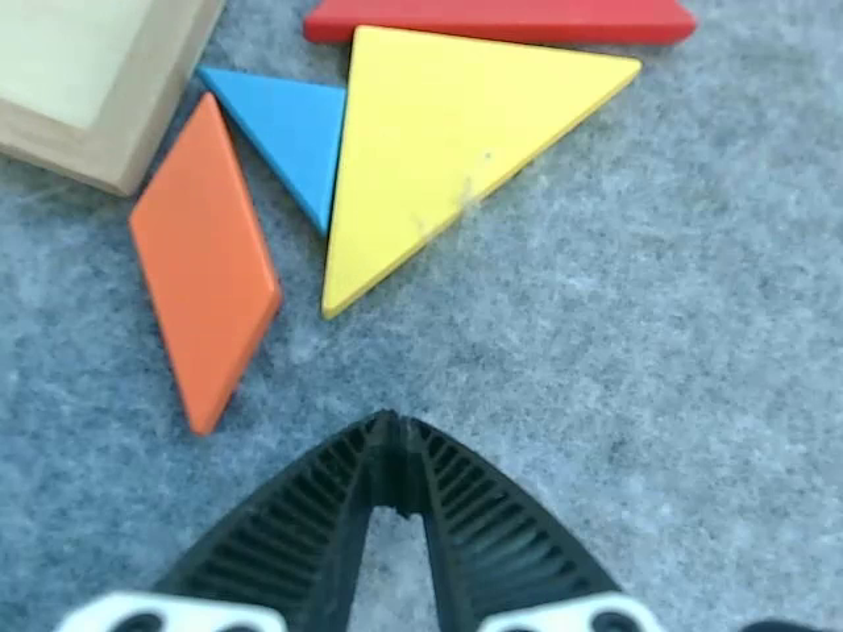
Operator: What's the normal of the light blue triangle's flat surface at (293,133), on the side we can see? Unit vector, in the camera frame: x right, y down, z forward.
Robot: x=0.08, y=-0.18, z=-0.98
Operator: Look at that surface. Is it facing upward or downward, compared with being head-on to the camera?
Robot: up
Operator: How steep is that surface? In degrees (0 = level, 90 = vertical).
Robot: 3°
